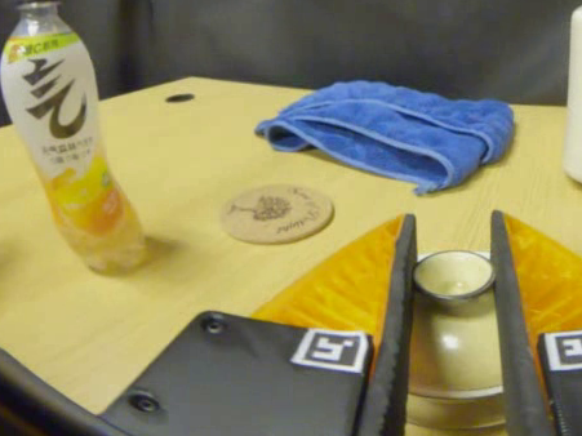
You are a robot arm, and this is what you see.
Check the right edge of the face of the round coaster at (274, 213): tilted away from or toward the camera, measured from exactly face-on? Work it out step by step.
Normal (right, down, forward): x=-0.16, y=-0.81, z=-0.56
Result: toward the camera

